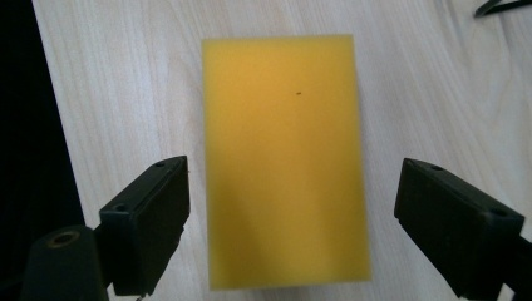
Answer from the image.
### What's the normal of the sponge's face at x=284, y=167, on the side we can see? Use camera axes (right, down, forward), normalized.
[0.00, -0.07, -1.00]

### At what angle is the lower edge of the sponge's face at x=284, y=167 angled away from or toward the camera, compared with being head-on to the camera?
0°

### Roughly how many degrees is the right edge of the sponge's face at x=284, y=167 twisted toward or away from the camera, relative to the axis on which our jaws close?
0°

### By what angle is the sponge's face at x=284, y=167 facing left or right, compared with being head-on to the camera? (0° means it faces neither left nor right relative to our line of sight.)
right by 4°

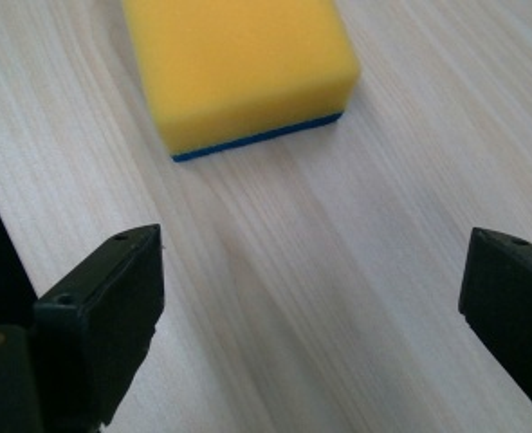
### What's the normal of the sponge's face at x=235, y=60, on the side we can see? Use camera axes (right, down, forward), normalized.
[0.03, -0.16, -0.99]

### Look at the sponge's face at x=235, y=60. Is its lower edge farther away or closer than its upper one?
closer

